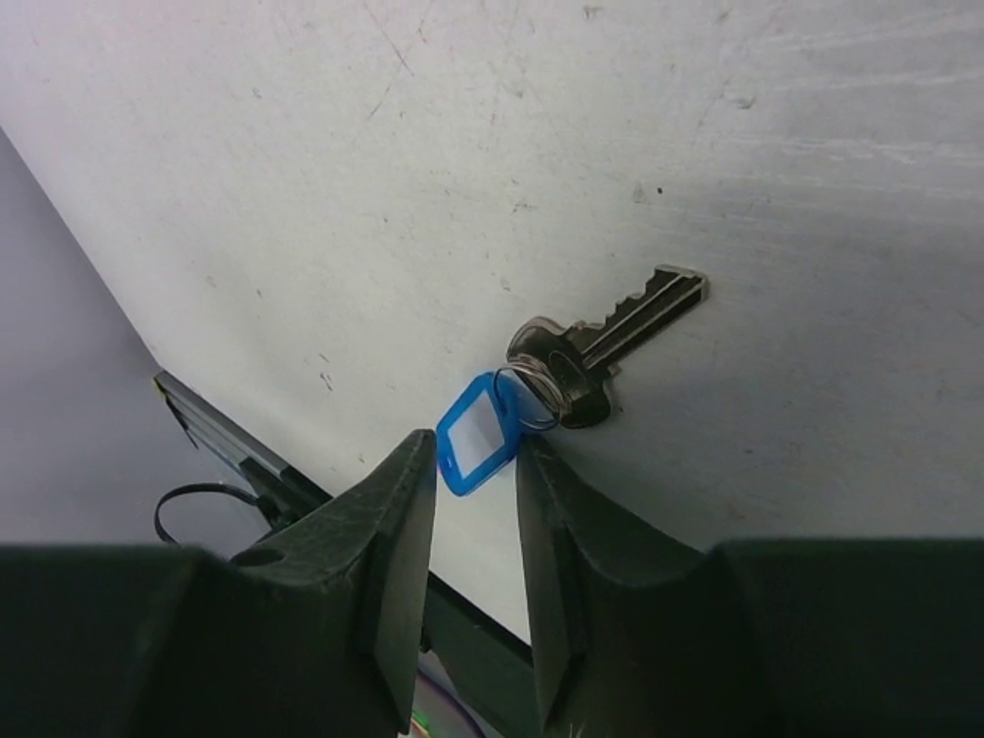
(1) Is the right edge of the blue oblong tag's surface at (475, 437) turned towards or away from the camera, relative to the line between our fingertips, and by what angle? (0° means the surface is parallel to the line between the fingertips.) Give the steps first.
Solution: Normal (right, down, forward): [-0.75, 0.24, -0.61]
Line between the fingertips: [1.00, 0.00, 0.01]
Result: 49 deg towards the camera.
